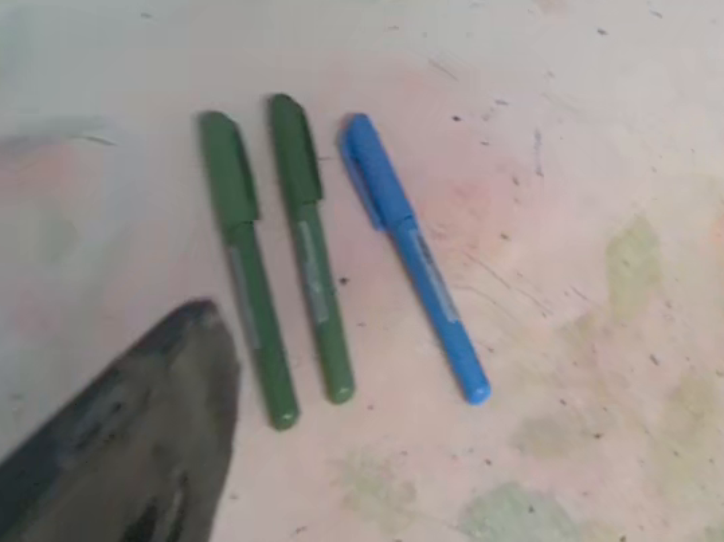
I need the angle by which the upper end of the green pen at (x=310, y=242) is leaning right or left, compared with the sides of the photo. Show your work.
Ends: upper (x=282, y=93); lower (x=341, y=403)
Result: left by 11 degrees
